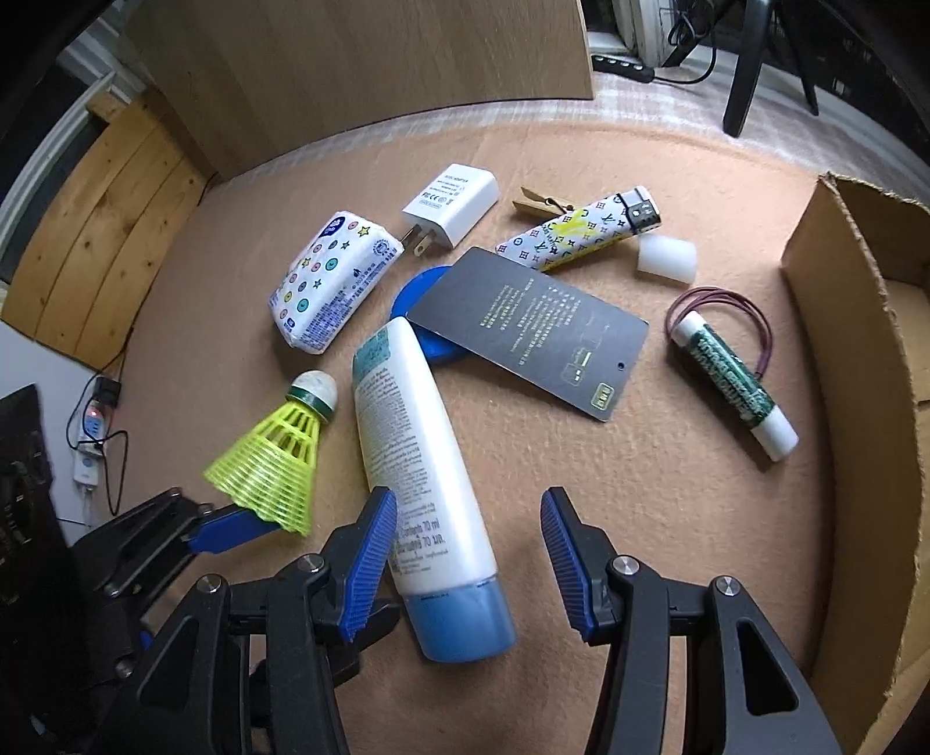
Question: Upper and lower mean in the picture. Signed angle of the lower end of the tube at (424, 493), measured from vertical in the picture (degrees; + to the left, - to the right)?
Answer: -17

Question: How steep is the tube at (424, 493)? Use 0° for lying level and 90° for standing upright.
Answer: 3°

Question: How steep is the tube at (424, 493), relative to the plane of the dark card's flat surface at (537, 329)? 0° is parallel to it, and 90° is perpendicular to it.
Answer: 4°

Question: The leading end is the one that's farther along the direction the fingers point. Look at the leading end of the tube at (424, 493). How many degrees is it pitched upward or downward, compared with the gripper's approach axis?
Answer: upward by 56°

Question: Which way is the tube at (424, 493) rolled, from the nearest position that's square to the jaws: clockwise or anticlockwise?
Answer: anticlockwise

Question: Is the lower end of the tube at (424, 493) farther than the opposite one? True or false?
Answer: false

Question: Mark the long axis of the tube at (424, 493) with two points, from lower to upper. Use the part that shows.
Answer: (481, 660) and (378, 321)

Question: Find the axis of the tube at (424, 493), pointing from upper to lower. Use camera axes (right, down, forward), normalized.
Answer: x=0.30, y=0.88, z=-0.38

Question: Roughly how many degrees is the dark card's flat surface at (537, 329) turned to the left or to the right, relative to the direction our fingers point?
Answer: to the left by 10°

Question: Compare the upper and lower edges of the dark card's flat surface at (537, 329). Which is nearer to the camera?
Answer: the lower edge

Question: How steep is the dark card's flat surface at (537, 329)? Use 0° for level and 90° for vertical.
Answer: 11°

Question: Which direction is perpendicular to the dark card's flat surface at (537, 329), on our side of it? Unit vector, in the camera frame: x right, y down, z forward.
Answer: x=-0.15, y=-0.27, z=-0.95

